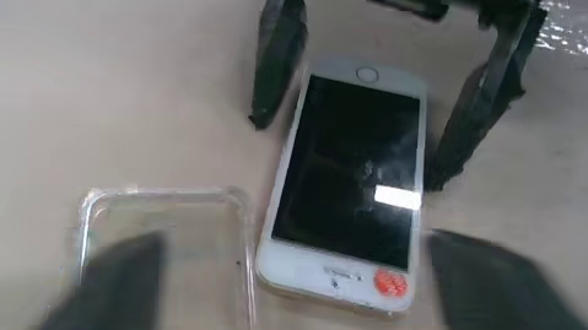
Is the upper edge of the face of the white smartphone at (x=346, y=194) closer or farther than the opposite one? Farther.
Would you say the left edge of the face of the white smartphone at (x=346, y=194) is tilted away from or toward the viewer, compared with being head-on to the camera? Toward.
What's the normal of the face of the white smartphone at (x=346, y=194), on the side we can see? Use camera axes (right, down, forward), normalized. x=0.12, y=-0.60, z=-0.79
